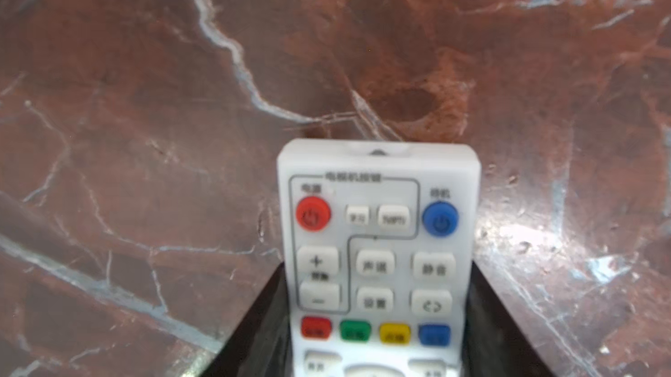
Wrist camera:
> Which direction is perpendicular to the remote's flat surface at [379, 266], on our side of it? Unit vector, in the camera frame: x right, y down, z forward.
[-0.17, 0.47, -0.87]
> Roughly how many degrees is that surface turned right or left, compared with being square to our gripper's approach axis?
Left by 3°.
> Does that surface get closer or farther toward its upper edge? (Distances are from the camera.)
Closer.
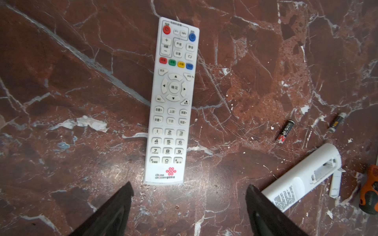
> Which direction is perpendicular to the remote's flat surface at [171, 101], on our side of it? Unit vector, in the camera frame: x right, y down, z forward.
[0.28, 0.07, -0.96]
